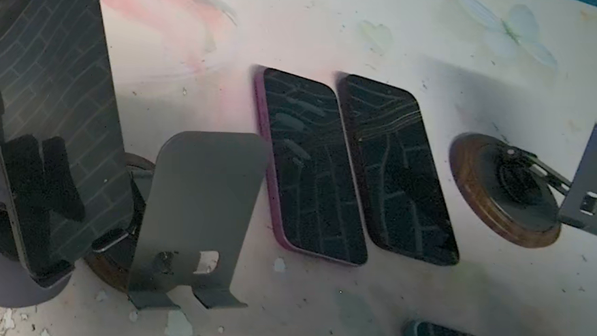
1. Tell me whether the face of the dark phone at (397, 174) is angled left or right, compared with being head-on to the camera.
right
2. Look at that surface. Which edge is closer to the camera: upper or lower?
the lower edge
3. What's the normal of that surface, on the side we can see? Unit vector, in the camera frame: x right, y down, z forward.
(0.71, -0.33, -0.63)
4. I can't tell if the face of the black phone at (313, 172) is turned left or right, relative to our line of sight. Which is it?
right
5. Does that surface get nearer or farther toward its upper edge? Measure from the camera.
farther
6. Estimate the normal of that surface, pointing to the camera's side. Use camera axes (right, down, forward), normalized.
(0.71, -0.32, -0.63)
